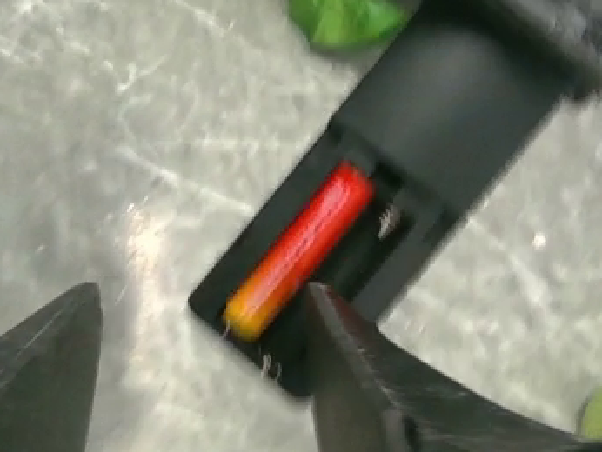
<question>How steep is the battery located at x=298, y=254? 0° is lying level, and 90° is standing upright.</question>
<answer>32 deg</answer>
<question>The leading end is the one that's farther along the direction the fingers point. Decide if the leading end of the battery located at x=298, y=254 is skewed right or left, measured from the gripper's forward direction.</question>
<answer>Right</answer>
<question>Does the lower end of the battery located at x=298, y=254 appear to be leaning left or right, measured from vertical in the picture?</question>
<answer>Left</answer>
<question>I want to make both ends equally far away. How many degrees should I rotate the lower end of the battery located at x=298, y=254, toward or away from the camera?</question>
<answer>Turn it away from the camera by 1 deg</answer>
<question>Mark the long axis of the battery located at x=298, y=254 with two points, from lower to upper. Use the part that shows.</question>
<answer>x=233, y=333 and x=364, y=175</answer>
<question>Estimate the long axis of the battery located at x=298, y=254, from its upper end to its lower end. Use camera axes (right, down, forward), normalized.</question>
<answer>x=-0.63, y=0.77, z=-0.05</answer>
